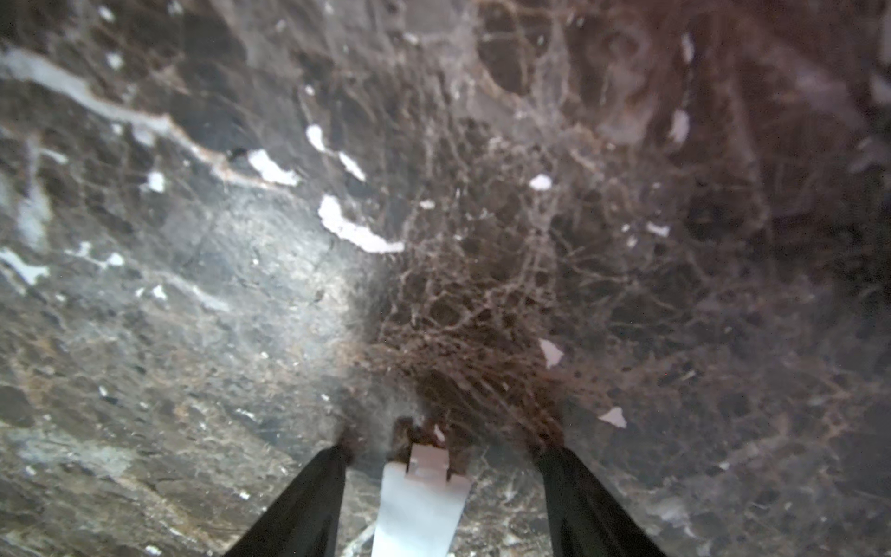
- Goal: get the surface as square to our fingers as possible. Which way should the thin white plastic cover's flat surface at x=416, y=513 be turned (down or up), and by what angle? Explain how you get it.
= Normal (right, down, forward): (-0.07, 0.38, -0.92)
Fingers: (-0.02, -0.42, 0.91)
Result: turn it down by 3 degrees
